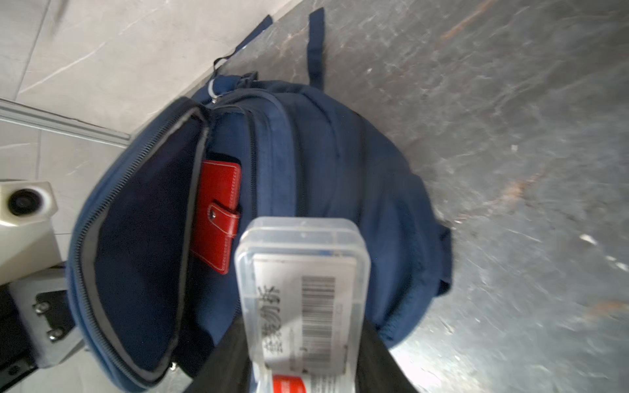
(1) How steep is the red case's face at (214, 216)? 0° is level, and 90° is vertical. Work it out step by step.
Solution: Normal (right, down, forward): [-0.55, -0.03, -0.84]
Up: [-0.49, -0.08, -0.87]
Result: 5 degrees
